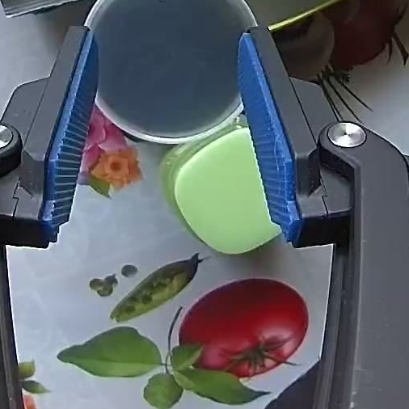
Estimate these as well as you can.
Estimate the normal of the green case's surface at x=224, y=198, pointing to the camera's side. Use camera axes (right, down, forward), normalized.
(0.13, 0.20, -0.97)
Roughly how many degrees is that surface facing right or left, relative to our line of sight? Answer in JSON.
{"direction": "right", "degrees": 10}
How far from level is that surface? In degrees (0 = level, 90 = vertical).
1°
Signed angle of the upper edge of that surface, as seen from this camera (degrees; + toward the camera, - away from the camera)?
11
